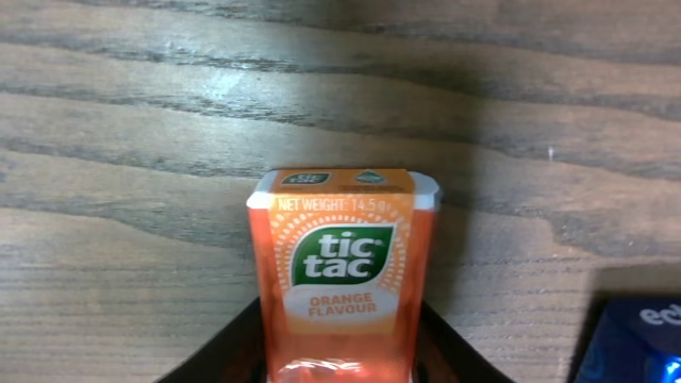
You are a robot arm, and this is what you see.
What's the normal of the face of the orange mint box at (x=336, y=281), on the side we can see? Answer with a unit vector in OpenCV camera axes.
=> (0.01, 0.28, -0.96)
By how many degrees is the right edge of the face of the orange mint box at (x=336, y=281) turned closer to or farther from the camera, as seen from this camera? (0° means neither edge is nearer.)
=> 0 deg
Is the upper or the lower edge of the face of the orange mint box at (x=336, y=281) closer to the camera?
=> the upper edge
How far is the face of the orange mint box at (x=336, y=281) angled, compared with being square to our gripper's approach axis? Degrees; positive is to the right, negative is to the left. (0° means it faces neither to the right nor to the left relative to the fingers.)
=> 3
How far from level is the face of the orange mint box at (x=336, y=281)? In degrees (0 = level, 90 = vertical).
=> 4 deg
